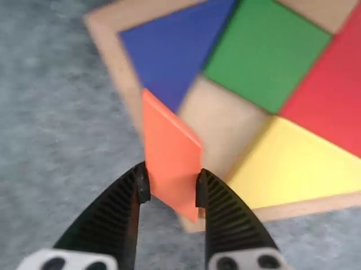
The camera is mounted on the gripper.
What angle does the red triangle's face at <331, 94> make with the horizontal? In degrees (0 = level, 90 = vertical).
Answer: 2°
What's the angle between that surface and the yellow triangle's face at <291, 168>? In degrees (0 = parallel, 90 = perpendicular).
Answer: 1°
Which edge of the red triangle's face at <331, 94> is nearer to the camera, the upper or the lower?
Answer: upper
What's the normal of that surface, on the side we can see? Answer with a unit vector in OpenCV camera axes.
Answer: [-0.04, 0.43, -0.90]
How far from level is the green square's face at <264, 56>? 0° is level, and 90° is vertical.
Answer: 0°
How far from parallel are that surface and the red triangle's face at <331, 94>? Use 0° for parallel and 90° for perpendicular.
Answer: 2°
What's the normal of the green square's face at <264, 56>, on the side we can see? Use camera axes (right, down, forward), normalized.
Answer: [-0.06, 0.45, -0.89]
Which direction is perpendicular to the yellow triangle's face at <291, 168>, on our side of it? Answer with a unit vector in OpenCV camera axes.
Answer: [-0.06, 0.44, -0.90]
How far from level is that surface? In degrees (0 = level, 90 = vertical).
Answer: 1°
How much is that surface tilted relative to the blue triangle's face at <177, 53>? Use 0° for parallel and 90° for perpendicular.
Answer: 2°
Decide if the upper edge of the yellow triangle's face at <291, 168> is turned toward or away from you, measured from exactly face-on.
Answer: toward
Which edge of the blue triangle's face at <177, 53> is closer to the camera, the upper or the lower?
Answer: upper
